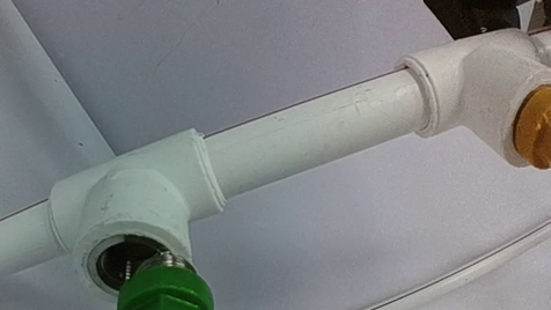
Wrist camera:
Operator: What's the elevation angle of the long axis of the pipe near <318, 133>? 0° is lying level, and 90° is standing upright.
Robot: 86°
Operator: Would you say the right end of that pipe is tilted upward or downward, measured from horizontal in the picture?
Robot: up
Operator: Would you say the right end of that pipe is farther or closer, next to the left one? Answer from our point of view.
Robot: farther
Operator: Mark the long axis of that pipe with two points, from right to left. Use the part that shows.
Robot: <422, 94> and <214, 171>
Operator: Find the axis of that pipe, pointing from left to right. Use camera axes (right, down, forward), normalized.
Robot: (0.93, -0.35, 0.07)
